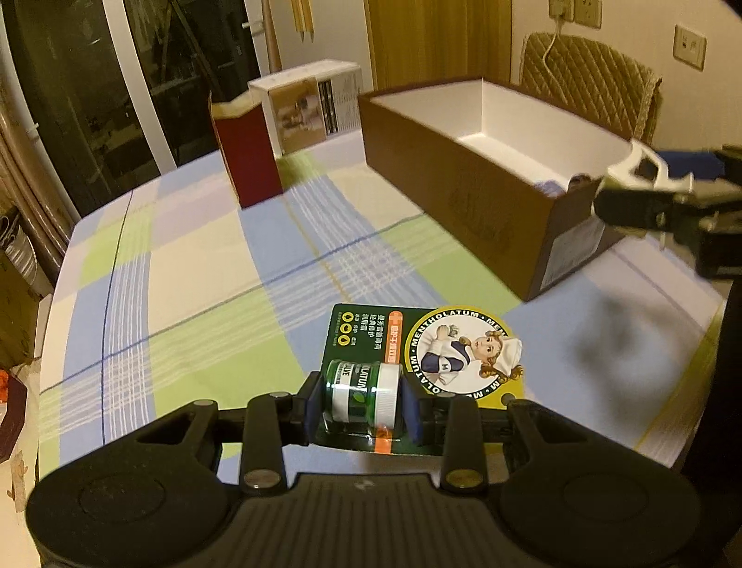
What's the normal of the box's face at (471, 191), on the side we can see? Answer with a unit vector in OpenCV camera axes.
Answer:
x=-0.88, y=0.41, z=-0.23
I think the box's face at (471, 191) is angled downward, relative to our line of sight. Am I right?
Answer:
Yes.
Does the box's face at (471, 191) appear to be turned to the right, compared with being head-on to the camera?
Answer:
No.
